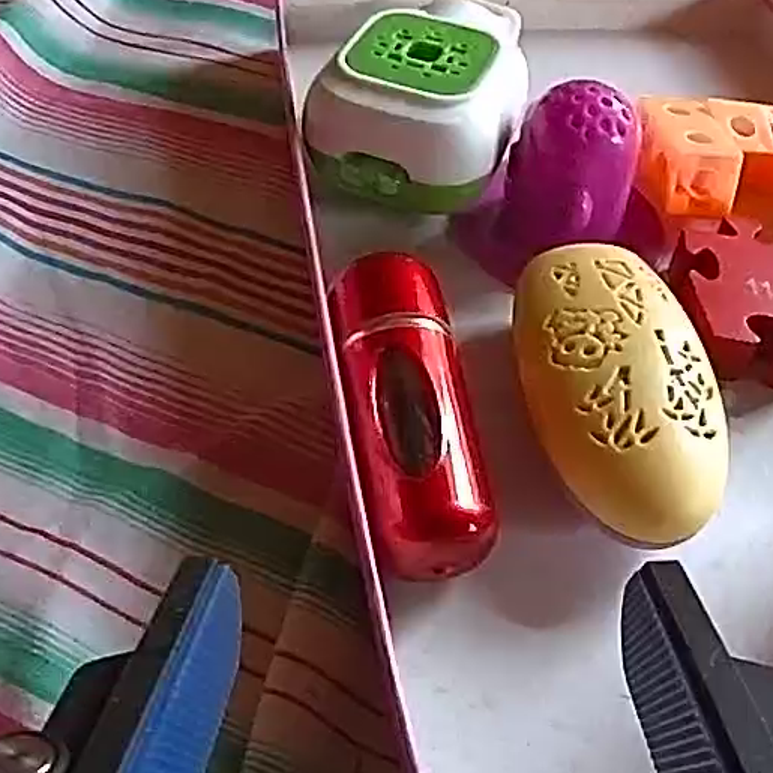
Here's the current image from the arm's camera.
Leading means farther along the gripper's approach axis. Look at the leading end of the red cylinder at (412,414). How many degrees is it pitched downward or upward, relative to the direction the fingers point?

up by 40 degrees

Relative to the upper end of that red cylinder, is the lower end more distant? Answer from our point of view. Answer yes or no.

no

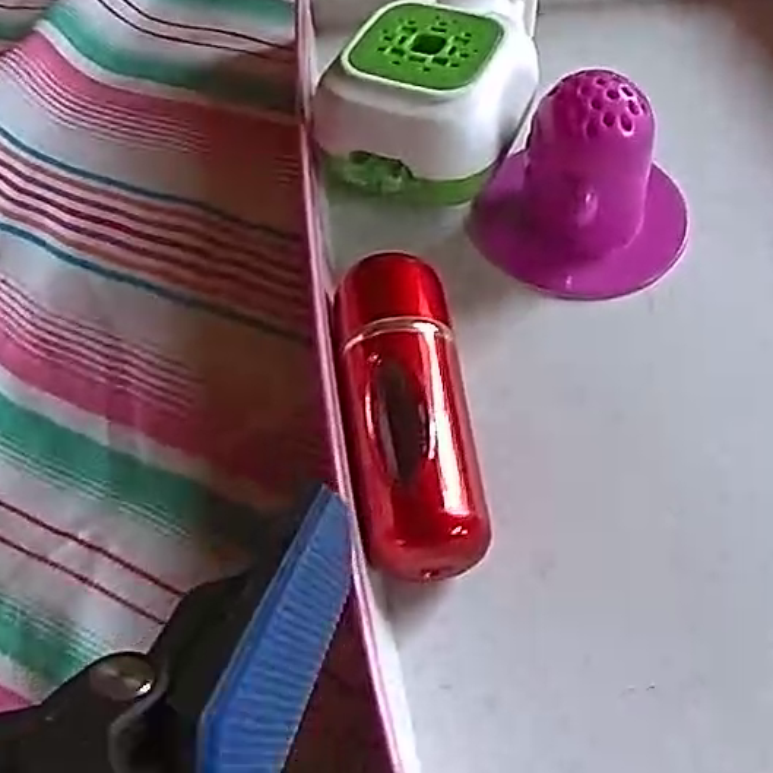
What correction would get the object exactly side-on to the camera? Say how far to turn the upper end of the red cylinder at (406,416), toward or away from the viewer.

turn it toward the viewer by 28 degrees

